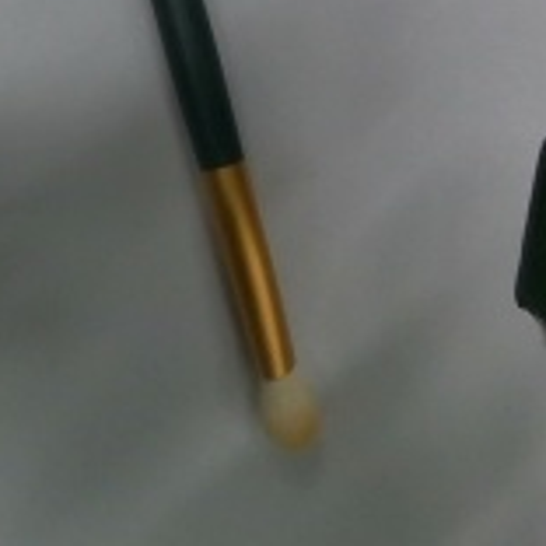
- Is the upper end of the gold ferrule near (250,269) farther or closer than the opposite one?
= closer
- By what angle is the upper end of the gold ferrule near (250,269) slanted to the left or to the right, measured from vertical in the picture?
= to the left by 14°
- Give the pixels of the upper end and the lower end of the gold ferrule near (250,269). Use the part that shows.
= (223,166) and (277,377)
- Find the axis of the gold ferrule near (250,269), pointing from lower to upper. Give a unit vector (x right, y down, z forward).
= (-0.22, -0.92, -0.33)
